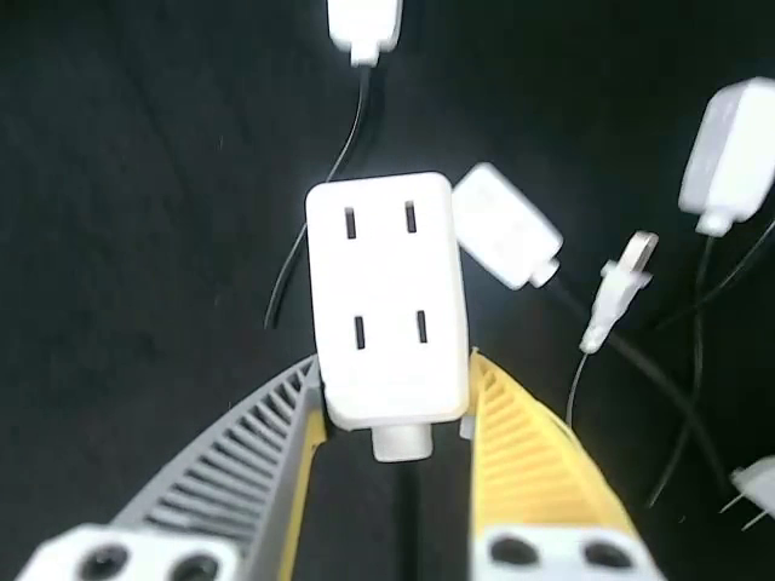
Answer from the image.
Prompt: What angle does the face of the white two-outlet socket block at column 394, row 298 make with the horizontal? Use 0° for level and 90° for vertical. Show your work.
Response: Normal (right, down, forward): [-0.05, -0.10, -0.99]
Up: [-0.10, 0.15, -0.98]
Result: 15°.

